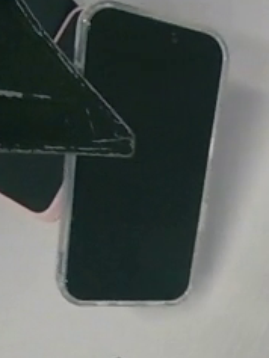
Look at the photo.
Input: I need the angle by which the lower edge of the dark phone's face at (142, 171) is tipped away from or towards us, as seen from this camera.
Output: 8 degrees away from us
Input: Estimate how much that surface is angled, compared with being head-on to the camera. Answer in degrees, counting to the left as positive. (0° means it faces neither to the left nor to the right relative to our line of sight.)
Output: -20
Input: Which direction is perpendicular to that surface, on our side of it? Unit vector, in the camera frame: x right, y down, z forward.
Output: (0.32, 0.13, -0.94)
